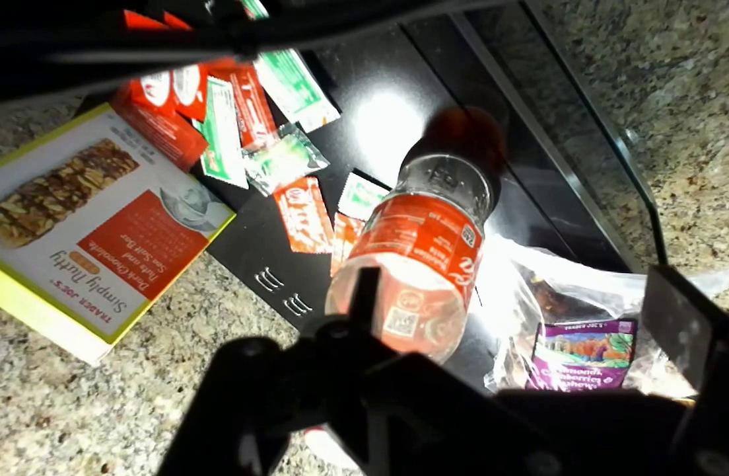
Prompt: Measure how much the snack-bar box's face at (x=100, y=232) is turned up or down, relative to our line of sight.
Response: 27° up

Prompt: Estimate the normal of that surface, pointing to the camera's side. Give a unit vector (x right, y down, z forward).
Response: [0.62, -0.43, -0.65]

